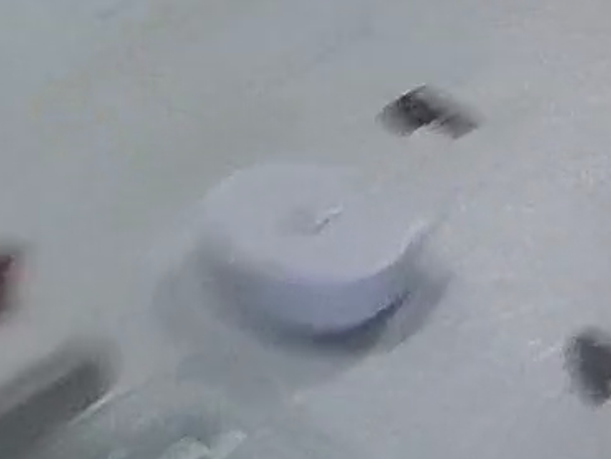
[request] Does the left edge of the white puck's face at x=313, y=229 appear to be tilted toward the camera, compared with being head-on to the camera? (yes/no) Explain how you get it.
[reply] Normal (right, down, forward): (0.17, -0.78, -0.60)
Result: yes
